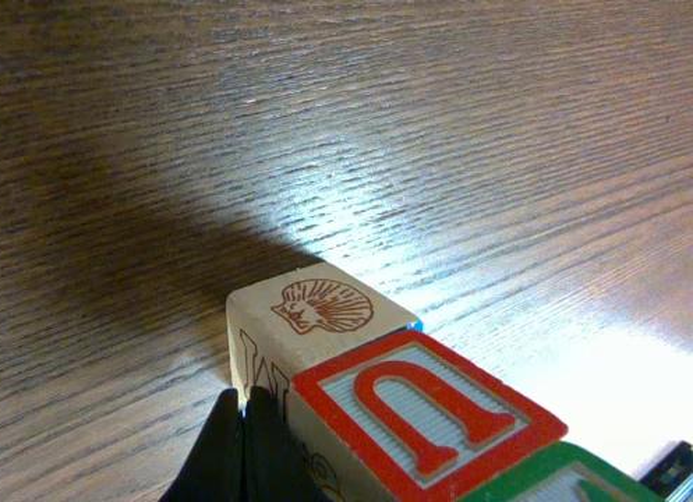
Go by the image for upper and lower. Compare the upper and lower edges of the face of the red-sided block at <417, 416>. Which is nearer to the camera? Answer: lower
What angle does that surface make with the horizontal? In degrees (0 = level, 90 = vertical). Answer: 87°
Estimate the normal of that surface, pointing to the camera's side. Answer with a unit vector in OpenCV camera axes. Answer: [0.04, -0.87, -0.49]
